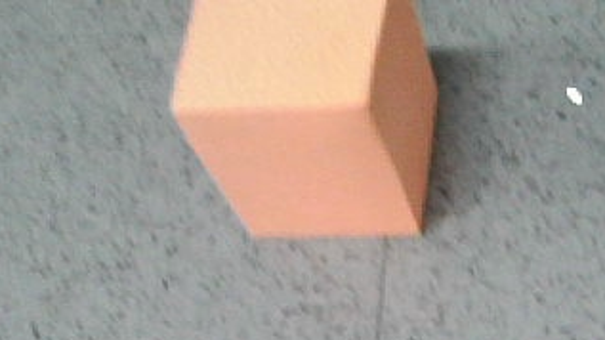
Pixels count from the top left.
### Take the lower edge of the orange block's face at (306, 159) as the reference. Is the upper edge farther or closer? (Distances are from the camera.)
Closer

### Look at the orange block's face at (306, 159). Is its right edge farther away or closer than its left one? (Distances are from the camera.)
Closer

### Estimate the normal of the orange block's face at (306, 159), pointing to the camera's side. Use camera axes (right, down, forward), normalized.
x=-0.16, y=0.79, z=-0.60

